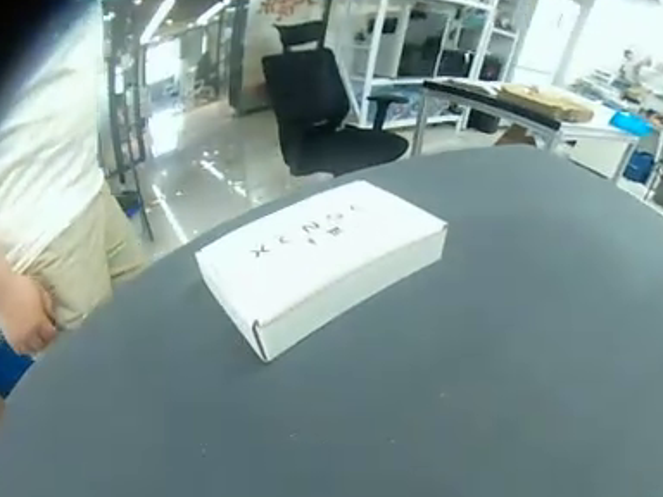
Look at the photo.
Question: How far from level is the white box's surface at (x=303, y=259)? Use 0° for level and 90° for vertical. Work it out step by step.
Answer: Normal (right, down, forward): x=-0.08, y=-0.83, z=-0.55
Up: x=-0.08, y=-0.83, z=-0.55
Result: 0 deg

